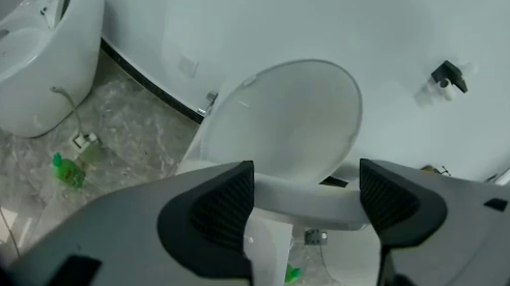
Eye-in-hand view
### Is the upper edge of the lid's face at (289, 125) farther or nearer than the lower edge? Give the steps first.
Normal (right, down, forward): [-0.14, 0.68, -0.72]
Result: nearer

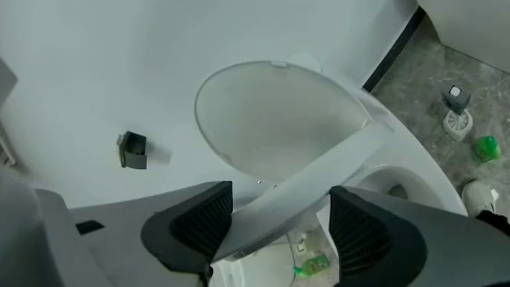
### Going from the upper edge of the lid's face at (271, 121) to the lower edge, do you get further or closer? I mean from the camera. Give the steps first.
Normal (right, down, forward): [-0.05, 0.66, -0.75]
Result: further

